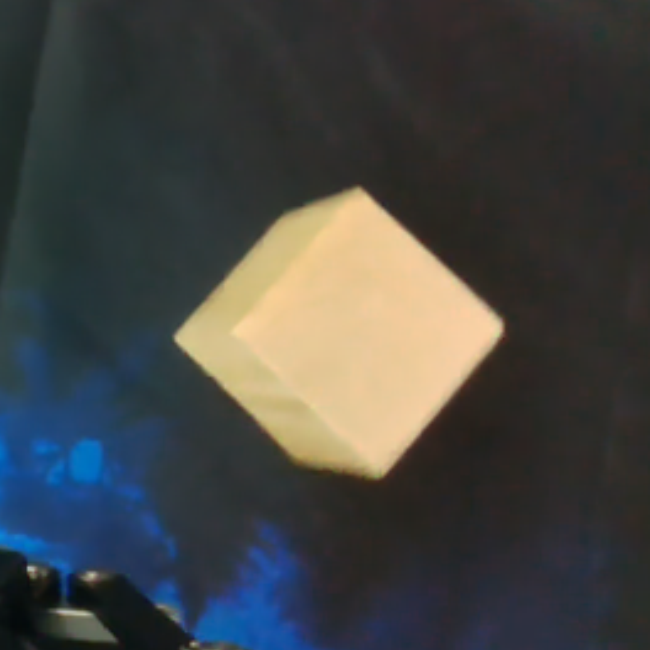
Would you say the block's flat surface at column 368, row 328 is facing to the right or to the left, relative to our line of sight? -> right
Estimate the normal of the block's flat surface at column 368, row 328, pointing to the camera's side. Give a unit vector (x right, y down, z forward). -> x=0.38, y=-0.05, z=-0.93
